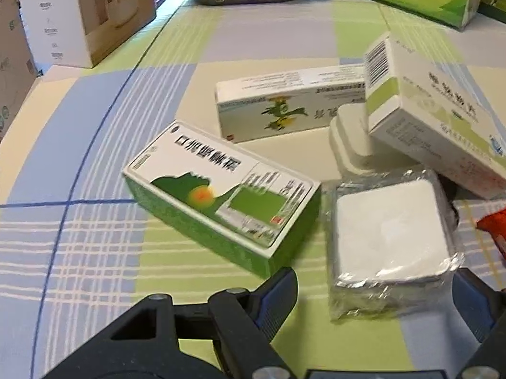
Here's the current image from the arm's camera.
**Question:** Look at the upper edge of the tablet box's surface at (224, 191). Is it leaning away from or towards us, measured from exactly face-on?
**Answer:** Away.

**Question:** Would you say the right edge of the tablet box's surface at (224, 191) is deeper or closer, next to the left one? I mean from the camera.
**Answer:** Closer.

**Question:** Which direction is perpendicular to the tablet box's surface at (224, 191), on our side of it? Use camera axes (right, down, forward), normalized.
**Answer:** [-0.09, -0.62, -0.78]

